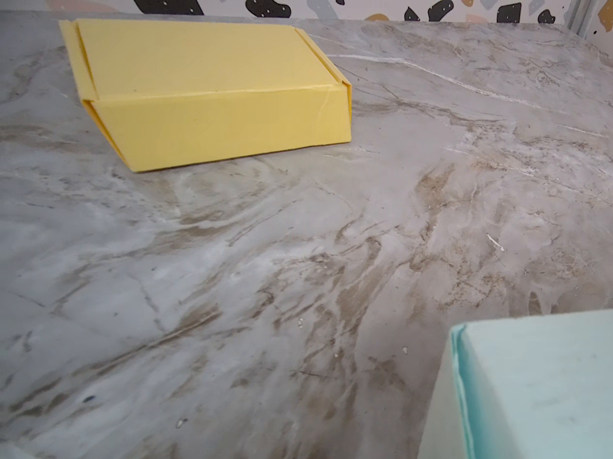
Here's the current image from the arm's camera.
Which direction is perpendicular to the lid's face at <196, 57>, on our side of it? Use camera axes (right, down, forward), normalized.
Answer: (-0.11, -0.73, -0.68)
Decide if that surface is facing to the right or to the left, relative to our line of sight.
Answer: To the left.
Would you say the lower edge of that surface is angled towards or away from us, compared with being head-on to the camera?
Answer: Towards us.
